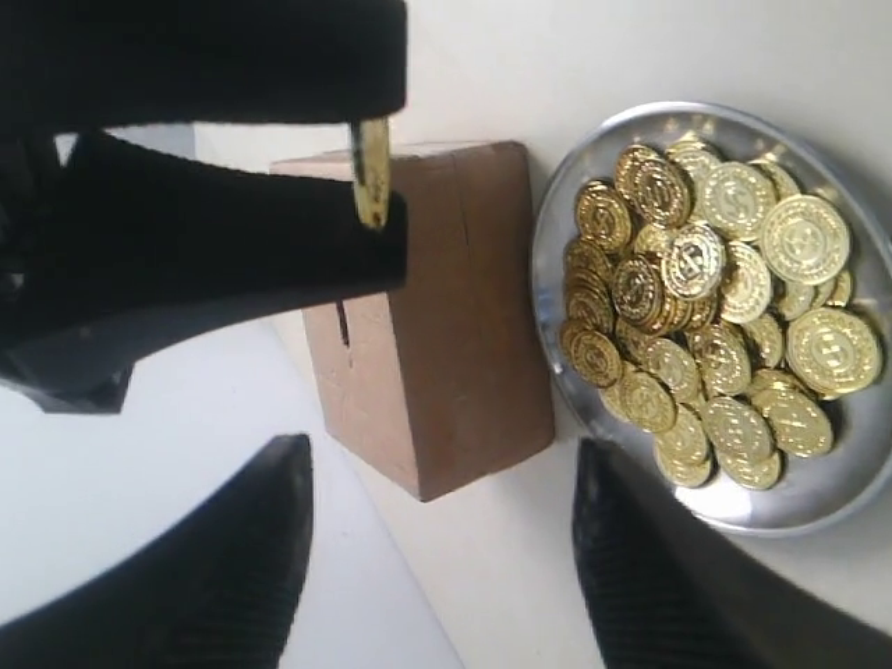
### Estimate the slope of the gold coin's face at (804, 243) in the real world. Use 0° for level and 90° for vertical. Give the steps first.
Normal (right, down, forward): [-0.84, 0.23, -0.50]
Up: [-0.83, 0.28, -0.48]
Result: 3°

